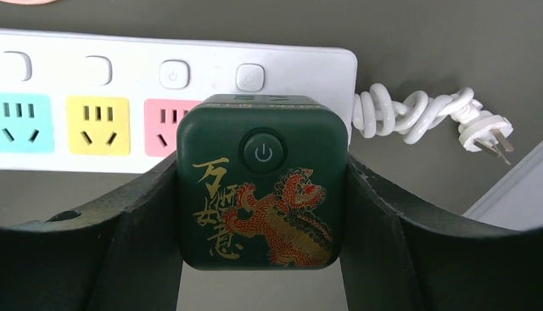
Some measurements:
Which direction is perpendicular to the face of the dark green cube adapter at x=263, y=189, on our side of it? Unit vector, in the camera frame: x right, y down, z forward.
x=0.05, y=0.19, z=-0.98
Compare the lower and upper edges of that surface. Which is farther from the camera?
Lower
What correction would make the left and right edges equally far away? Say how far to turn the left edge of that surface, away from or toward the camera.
Turn it 2 deg away from the camera
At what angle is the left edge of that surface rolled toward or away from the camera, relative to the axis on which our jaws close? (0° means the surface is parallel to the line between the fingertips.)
2 deg toward
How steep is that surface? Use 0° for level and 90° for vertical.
9 deg
